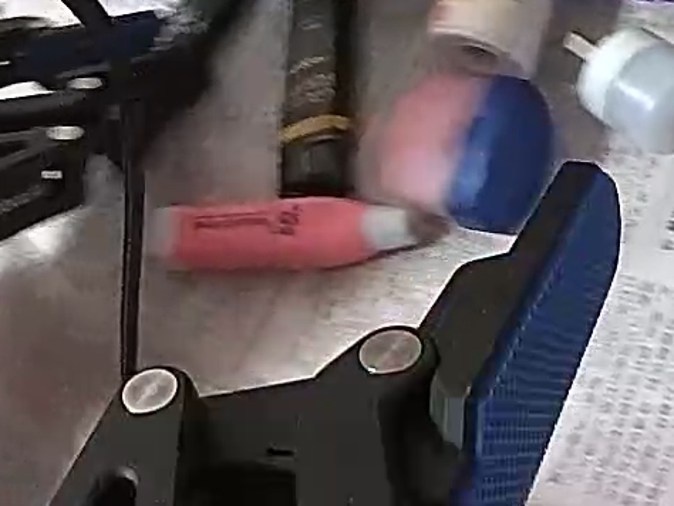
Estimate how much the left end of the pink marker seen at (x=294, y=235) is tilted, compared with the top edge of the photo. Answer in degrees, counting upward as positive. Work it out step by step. Ends: left (x=147, y=237); right (x=442, y=228)
Result: -2
